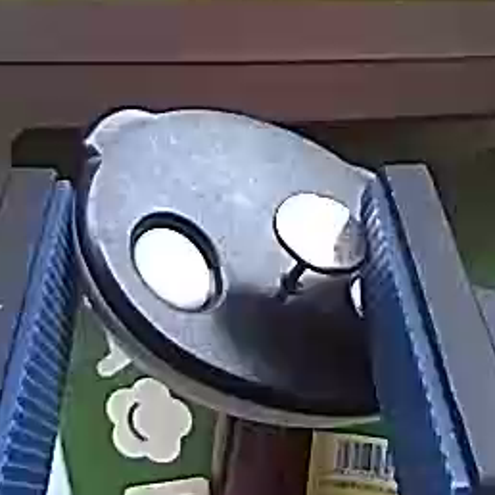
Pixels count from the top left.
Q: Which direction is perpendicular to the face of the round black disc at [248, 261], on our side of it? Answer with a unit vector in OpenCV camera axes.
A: x=0.31, y=-0.47, z=-0.83
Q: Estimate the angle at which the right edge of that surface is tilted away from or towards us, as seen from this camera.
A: Away by 20°
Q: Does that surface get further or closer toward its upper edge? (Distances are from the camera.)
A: Further
